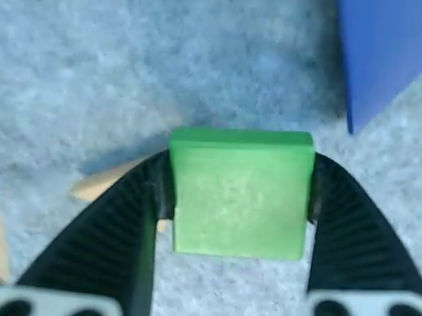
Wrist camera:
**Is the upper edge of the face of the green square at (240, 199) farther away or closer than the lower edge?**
closer

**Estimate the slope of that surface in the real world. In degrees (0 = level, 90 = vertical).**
8°

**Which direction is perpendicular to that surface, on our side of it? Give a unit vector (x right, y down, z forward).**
[-0.11, 0.46, -0.88]

